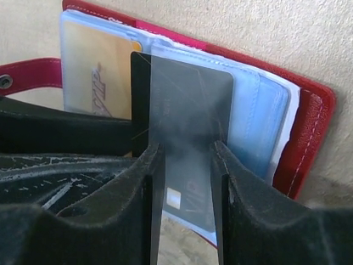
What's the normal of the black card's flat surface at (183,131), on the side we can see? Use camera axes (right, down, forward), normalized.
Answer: x=-0.56, y=0.37, z=-0.74
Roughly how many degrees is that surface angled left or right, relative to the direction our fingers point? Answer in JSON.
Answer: {"direction": "left", "degrees": 35}
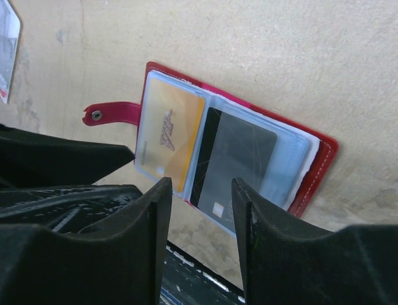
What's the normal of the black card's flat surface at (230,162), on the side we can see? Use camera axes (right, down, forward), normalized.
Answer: x=-0.61, y=0.24, z=-0.75
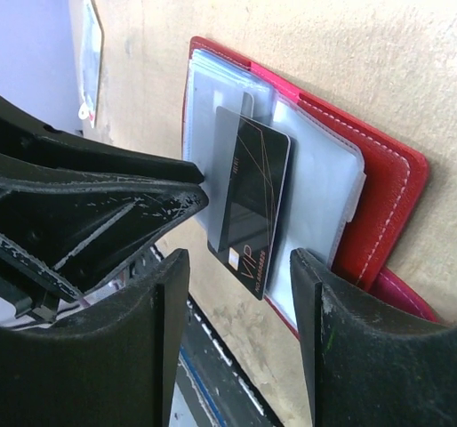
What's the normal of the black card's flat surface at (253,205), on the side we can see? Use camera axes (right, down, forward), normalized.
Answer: x=-0.84, y=0.20, z=-0.50
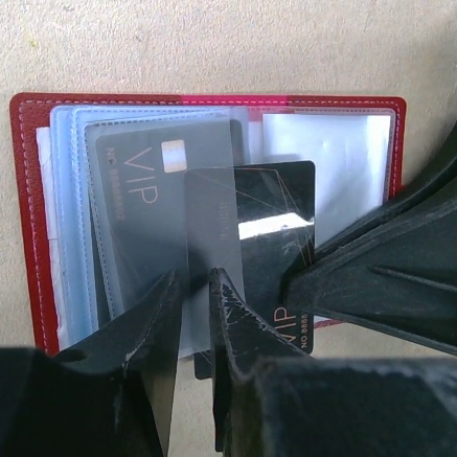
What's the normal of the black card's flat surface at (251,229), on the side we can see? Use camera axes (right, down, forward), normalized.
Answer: x=0.37, y=0.22, z=-0.90
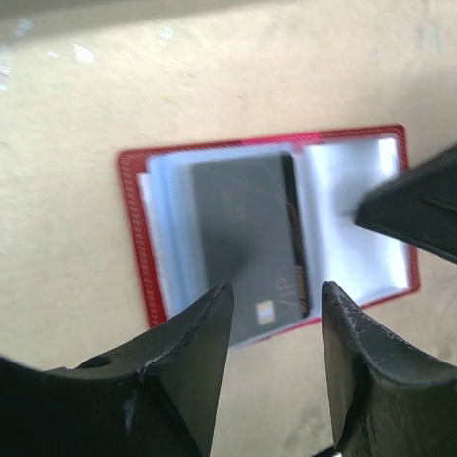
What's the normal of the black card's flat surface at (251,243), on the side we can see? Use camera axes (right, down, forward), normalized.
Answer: x=0.29, y=0.06, z=-0.96
